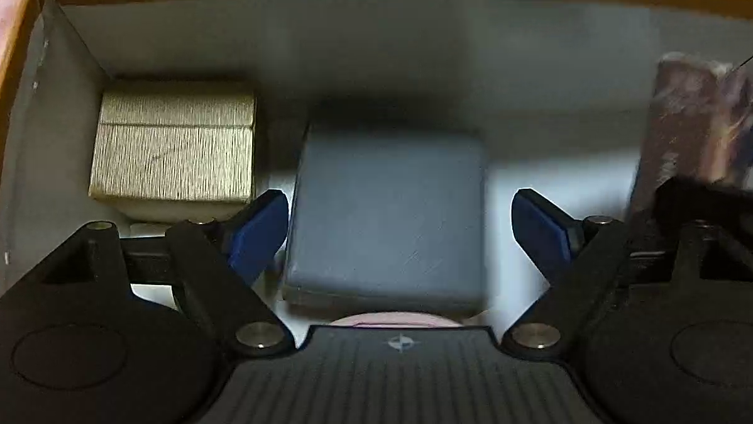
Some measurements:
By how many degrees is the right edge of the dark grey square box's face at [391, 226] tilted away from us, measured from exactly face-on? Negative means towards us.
9
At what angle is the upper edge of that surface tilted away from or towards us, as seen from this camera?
11° away
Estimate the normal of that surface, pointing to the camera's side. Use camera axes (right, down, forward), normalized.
[0.13, -0.22, -0.97]
